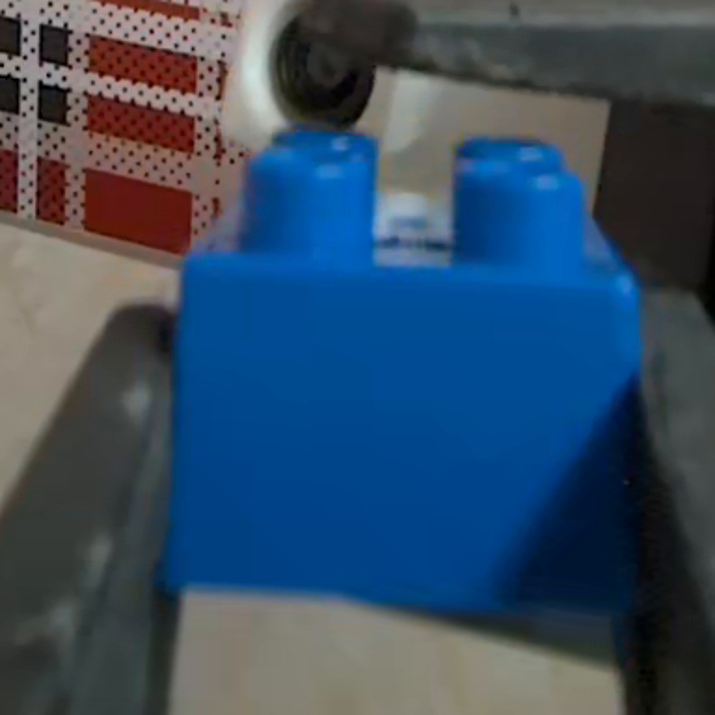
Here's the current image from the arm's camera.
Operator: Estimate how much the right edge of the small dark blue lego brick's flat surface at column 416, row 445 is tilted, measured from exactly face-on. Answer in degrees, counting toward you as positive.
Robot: 1
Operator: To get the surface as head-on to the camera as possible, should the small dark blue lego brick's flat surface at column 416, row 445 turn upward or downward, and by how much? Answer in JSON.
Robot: {"turn": "up", "degrees": 27}
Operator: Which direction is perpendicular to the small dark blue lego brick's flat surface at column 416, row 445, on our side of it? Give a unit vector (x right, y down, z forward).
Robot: (-0.05, 0.41, -0.91)
